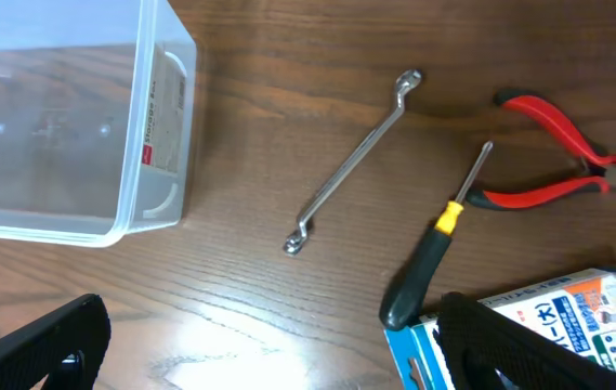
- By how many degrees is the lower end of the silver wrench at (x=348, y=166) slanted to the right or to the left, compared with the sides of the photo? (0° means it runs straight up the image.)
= 40° left
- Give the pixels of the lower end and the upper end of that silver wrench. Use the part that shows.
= (x=280, y=248) and (x=424, y=74)
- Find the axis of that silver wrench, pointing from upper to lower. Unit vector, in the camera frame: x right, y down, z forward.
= (-0.64, 0.77, 0.01)
